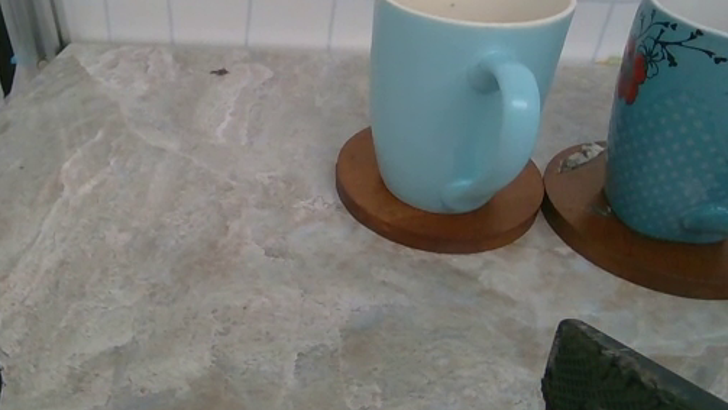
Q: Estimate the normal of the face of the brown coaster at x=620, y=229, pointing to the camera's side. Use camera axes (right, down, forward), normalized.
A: (0.07, -0.75, -0.66)
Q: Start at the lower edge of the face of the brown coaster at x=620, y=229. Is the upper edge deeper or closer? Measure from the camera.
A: Deeper
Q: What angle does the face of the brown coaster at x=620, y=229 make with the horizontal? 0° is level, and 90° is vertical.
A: 2 deg
